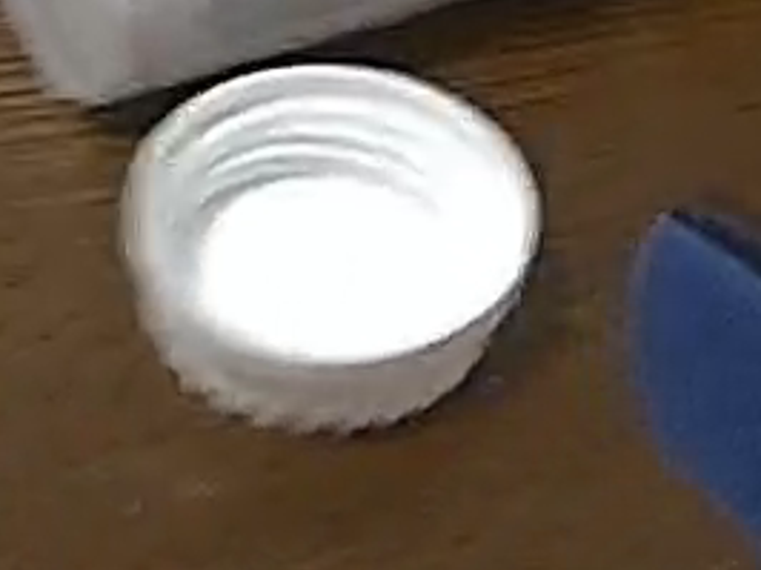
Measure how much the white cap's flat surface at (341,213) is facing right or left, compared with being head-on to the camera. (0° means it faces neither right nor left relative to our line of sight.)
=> 5 deg right
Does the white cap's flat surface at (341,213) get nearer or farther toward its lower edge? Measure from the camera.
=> nearer
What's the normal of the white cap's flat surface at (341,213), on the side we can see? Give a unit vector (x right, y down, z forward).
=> (0.08, -0.61, -0.79)
